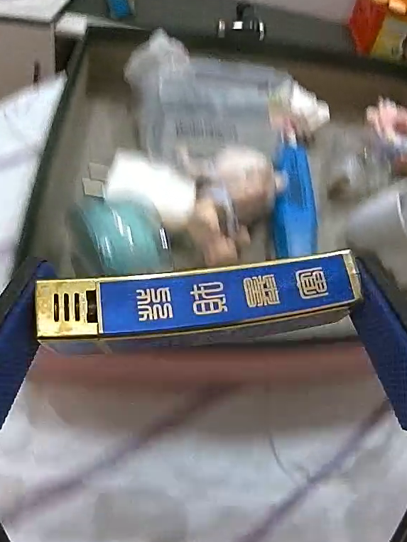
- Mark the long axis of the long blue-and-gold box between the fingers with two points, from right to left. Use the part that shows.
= (361, 276) and (32, 316)
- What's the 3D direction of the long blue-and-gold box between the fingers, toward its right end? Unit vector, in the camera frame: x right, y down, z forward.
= x=0.99, y=-0.12, z=0.07
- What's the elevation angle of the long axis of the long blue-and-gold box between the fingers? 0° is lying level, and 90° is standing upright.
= 9 degrees.
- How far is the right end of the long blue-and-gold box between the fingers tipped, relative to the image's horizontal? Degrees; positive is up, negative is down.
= 7
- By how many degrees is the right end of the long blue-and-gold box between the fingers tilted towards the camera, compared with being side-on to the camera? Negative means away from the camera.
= -3
